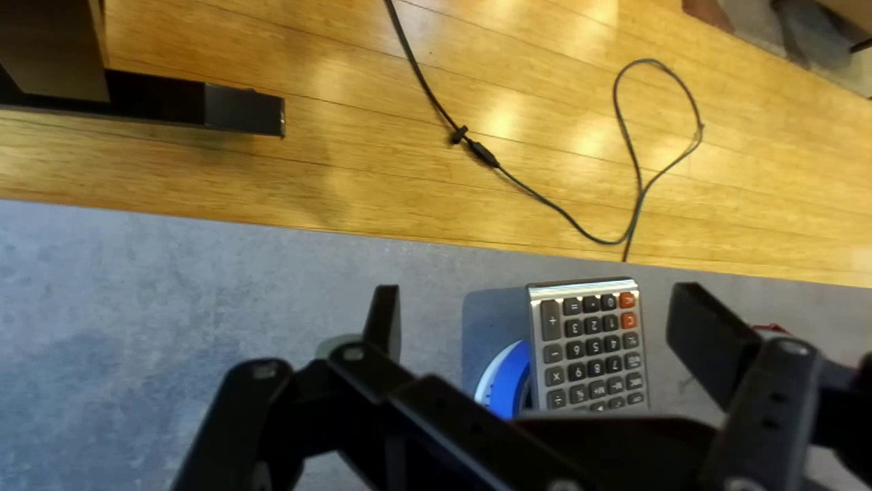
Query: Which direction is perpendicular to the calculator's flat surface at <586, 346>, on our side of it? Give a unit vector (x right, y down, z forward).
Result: [0.48, -0.09, -0.87]
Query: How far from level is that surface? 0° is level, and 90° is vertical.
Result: 4°
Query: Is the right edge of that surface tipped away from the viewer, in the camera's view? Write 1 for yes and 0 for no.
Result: 1
